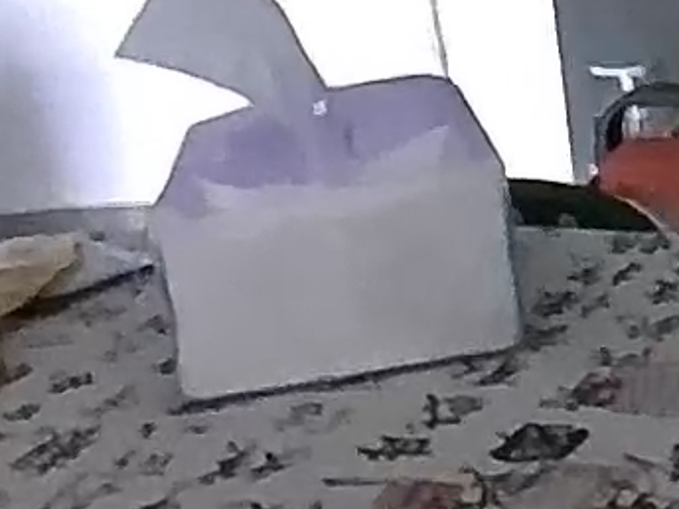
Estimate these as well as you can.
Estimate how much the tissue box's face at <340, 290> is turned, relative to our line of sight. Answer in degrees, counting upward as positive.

-16

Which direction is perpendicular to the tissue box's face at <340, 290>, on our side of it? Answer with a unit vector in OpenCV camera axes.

[0.01, 0.25, -0.97]

